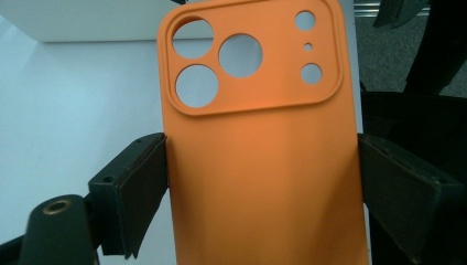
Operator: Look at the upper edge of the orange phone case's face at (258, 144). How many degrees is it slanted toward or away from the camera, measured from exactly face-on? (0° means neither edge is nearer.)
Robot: Toward by 3 degrees
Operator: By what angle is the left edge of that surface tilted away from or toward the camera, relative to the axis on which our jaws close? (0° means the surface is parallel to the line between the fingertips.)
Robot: Away by 4 degrees
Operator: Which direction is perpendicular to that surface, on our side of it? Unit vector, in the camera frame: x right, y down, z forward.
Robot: x=-0.07, y=0.01, z=-1.00
